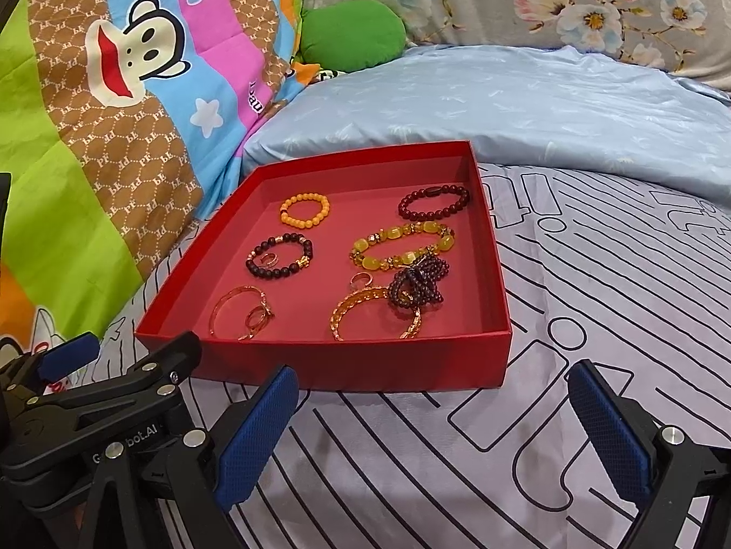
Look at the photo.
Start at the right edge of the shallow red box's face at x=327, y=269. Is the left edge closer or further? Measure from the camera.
further
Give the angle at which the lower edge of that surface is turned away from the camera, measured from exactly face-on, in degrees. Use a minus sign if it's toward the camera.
-50
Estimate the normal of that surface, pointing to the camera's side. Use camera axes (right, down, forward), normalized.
x=-0.22, y=-0.72, z=-0.66
